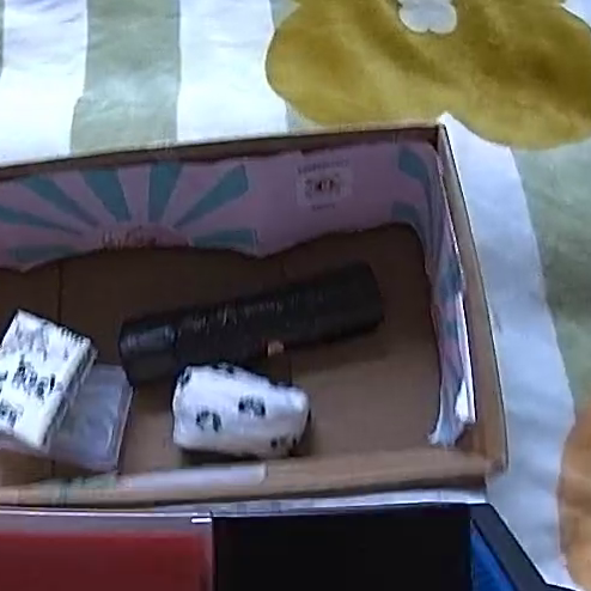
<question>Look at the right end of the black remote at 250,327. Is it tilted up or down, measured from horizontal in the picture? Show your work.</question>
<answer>Ends: right 383,298; left 117,356
Result: up</answer>
